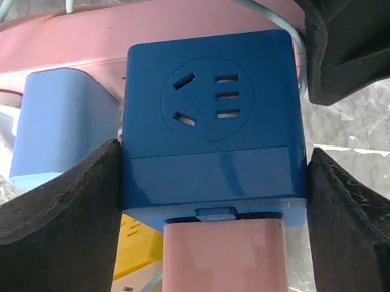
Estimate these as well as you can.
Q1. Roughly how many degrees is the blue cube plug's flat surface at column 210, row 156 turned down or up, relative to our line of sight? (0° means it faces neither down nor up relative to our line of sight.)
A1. Up by 14 deg.

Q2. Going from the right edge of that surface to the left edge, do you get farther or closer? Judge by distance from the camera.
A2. Farther.

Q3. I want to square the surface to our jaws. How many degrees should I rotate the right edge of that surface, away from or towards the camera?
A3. Turn it away from the camera by 7 deg.

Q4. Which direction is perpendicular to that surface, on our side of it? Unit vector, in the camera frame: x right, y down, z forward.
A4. x=-0.21, y=-0.26, z=-0.94

